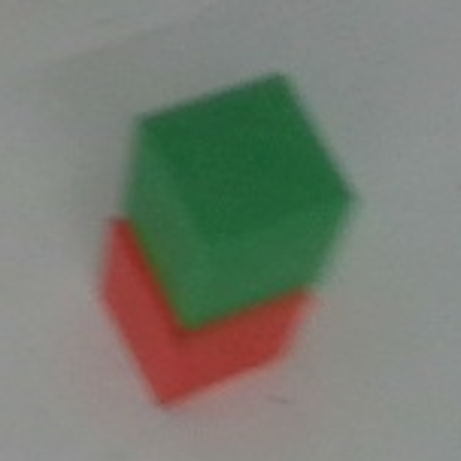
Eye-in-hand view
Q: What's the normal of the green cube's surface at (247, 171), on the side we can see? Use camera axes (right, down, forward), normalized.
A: x=0.17, y=-0.46, z=-0.87
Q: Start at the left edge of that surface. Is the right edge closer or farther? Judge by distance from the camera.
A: farther
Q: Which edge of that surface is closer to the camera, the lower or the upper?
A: the lower edge
